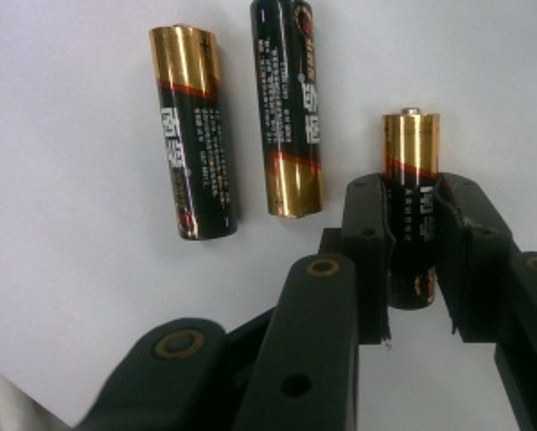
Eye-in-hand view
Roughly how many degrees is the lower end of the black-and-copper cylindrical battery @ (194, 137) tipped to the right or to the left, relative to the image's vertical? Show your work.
Ends: lower (207, 238); upper (181, 25)
Result: To the right by 7°
